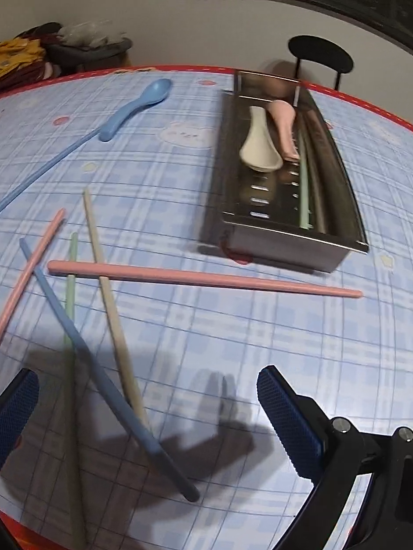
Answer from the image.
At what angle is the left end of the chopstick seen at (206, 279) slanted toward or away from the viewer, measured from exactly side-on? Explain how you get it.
Ends: left (47, 267); right (362, 295)
Axis, right to left (right, down, forward): x=-1.00, y=-0.08, z=-0.04
Result: Toward by 3°.

